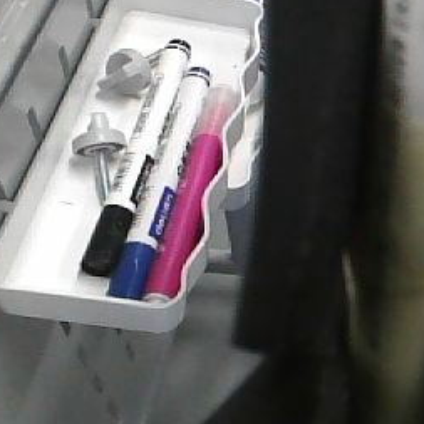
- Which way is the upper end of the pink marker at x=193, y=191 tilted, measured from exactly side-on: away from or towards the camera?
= away from the camera
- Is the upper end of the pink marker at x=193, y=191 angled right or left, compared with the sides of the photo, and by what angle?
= right by 17 deg
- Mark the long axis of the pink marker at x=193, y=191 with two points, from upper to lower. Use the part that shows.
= x=225, y=85 and x=159, y=303
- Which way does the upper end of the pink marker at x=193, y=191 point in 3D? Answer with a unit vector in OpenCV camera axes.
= x=0.20, y=-0.82, z=0.54
